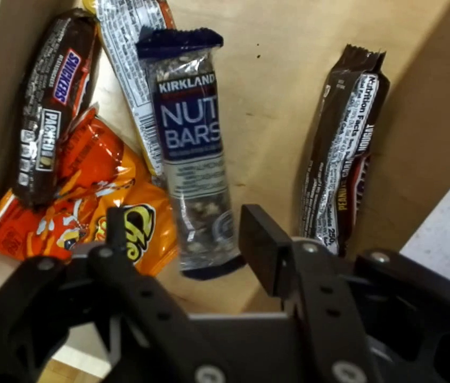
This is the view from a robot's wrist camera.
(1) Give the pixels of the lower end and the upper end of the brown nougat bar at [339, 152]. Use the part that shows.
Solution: [322, 251] and [357, 44]
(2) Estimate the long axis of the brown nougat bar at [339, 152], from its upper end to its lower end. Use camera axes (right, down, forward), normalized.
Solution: [-0.07, 0.95, 0.30]
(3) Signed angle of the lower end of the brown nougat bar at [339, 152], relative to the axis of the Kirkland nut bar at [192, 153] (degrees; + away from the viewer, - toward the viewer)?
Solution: -3
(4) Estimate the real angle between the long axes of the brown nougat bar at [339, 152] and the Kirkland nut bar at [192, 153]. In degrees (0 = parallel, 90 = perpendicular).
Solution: 11°.
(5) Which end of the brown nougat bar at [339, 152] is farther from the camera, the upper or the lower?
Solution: The lower end.
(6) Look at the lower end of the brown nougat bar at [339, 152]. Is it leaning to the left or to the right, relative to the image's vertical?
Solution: To the left.
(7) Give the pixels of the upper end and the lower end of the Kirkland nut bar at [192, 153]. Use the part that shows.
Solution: [172, 22] and [211, 279]
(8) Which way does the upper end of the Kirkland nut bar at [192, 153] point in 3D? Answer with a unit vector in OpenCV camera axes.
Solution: [-0.12, -0.95, -0.30]
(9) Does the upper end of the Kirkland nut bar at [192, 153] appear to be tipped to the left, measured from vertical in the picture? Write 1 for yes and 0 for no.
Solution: 1
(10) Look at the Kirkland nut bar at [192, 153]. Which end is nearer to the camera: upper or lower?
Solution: The upper end.
